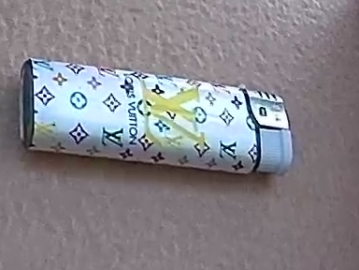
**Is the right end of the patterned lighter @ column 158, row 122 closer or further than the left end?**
Further

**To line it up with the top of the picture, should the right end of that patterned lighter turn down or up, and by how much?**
Turn it 8 degrees up

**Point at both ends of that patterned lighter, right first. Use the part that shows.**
column 293, row 142 and column 19, row 104

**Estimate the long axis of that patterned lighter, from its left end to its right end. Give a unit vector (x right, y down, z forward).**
x=0.88, y=0.10, z=0.47

